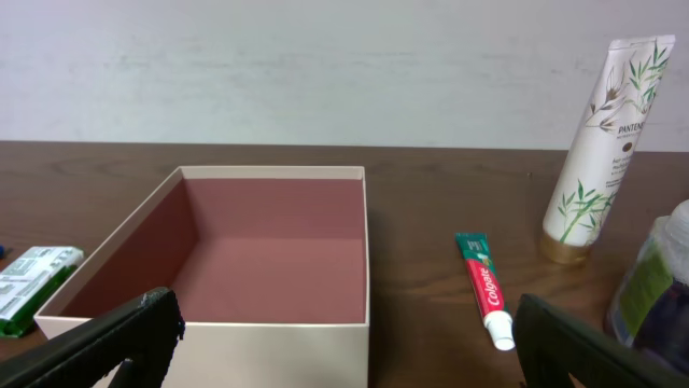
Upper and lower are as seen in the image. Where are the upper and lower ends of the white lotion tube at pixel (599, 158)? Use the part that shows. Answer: (647, 35) and (559, 262)
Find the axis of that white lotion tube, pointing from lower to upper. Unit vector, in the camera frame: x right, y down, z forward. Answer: [-0.01, -0.86, -0.50]
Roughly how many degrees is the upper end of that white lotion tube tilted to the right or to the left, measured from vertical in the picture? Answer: 21° right
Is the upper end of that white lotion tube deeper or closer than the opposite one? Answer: Closer
